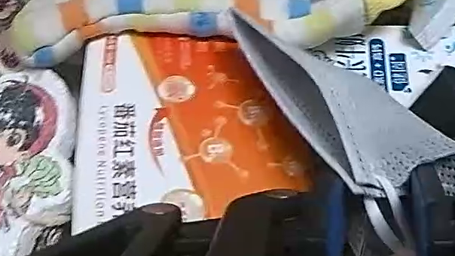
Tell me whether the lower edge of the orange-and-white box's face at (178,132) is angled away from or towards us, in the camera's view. Towards
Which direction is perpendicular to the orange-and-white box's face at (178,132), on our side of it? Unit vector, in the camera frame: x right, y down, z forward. (0.06, -0.65, -0.76)
